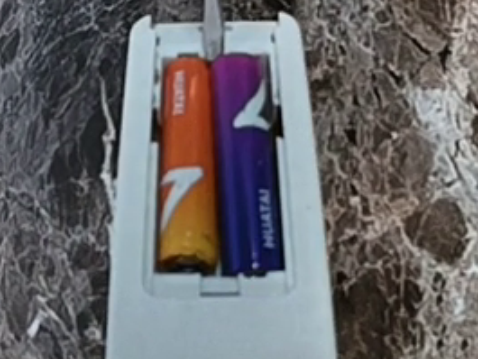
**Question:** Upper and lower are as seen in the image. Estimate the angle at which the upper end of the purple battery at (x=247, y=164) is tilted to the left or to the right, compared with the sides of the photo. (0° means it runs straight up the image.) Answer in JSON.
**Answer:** {"direction": "left", "degrees": 2}

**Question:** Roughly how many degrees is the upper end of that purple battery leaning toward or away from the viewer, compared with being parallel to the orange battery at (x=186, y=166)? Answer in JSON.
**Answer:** {"direction": "toward", "degrees": 1}

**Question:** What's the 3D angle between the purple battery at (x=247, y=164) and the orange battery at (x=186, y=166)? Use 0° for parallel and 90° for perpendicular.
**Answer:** 2°

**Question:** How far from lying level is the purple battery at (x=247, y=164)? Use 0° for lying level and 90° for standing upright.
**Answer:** 18°

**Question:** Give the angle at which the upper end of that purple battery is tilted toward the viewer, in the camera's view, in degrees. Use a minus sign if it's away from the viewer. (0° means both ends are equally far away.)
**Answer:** -32

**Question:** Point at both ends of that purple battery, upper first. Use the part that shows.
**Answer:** (x=242, y=53) and (x=251, y=275)

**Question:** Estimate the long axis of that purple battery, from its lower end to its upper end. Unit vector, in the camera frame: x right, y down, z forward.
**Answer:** (-0.03, -0.87, 0.49)

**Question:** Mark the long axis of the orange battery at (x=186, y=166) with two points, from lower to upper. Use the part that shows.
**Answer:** (x=189, y=273) and (x=184, y=58)

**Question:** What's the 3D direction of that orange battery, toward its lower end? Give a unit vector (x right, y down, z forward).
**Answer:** (0.06, 0.86, -0.50)

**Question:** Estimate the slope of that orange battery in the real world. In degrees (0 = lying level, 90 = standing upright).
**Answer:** 18°

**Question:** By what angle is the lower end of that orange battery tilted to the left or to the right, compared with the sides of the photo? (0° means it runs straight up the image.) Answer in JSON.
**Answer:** {"direction": "right", "degrees": 1}

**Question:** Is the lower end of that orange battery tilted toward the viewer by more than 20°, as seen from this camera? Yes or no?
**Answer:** Yes

